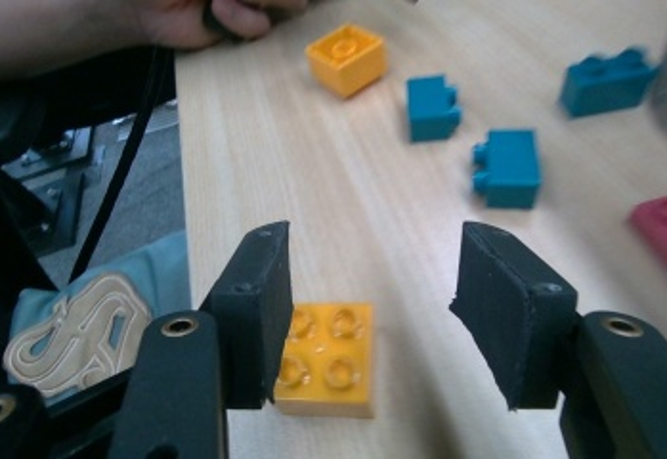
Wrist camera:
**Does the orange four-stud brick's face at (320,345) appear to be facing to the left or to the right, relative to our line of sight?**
to the left

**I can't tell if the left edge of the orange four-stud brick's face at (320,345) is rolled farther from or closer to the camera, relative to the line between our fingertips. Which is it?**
farther from the camera

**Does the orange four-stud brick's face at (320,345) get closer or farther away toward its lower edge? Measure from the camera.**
closer

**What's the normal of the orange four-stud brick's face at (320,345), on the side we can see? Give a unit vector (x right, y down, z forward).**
x=-0.18, y=-0.54, z=-0.82

